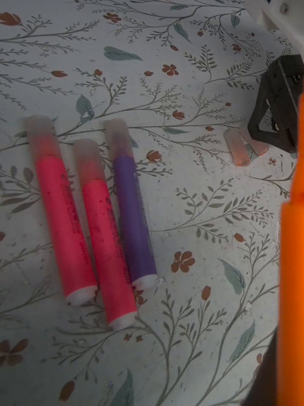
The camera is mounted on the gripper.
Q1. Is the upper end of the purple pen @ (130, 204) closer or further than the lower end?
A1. Further.

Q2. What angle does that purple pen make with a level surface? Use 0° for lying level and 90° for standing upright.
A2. 0 deg.

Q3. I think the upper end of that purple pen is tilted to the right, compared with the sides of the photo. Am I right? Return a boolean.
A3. False

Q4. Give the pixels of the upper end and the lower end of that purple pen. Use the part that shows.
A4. (115, 119) and (145, 289)

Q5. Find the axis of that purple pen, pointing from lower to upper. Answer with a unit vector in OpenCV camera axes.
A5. (-0.19, -0.88, 0.43)

